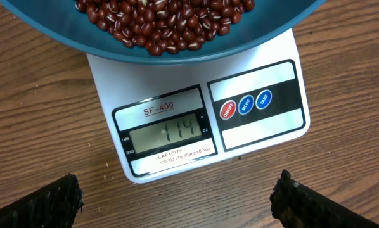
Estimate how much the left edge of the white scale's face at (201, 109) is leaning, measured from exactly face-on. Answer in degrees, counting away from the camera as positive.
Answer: -9
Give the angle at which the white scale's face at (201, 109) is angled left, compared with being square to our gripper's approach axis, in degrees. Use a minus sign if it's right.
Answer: -4
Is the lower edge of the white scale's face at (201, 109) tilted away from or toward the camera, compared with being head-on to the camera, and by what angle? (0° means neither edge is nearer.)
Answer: 6 degrees away from the camera
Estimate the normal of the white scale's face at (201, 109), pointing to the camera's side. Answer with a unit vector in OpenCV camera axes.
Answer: x=0.10, y=0.13, z=-0.99
